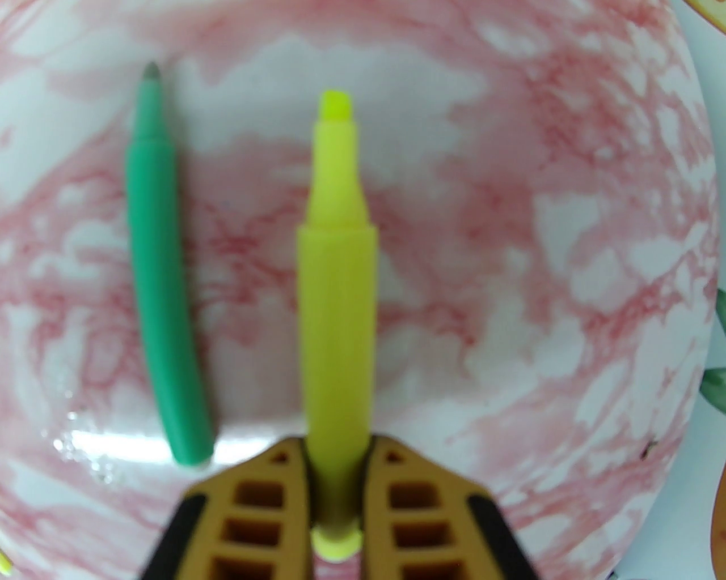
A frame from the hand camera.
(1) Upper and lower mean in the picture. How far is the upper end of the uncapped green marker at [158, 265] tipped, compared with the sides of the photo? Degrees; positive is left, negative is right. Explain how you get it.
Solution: Ends: upper [154, 62]; lower [200, 464]
Result: 6
